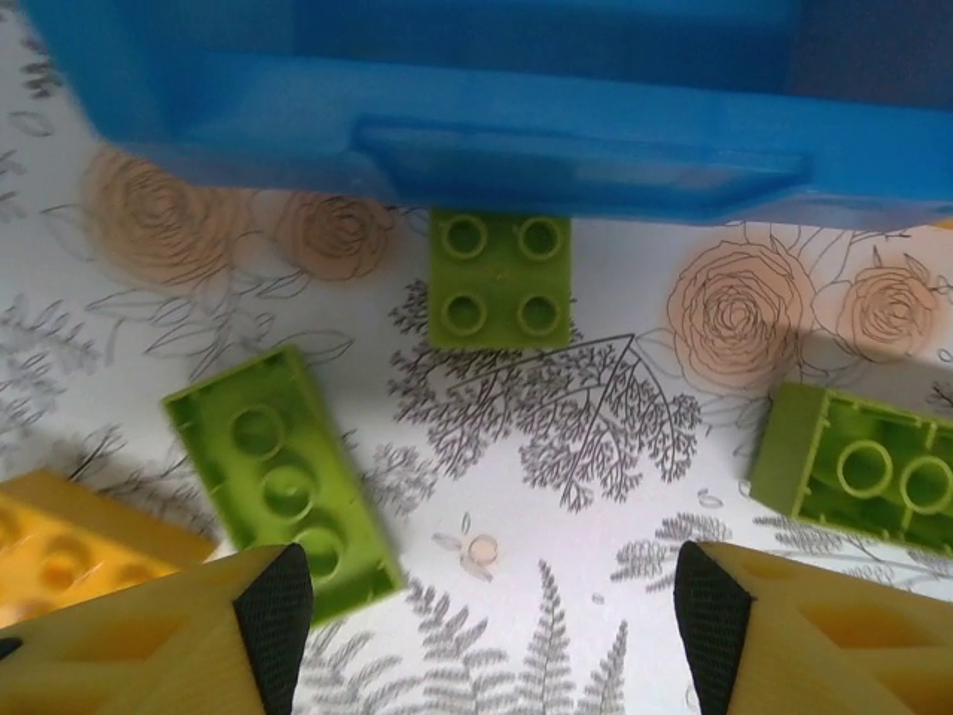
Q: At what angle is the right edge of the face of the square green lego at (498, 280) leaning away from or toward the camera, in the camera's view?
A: 6 deg away
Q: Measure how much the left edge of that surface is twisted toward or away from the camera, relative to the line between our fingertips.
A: 5 deg toward
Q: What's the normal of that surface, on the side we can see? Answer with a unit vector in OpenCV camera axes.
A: [0.08, 0.08, -0.99]
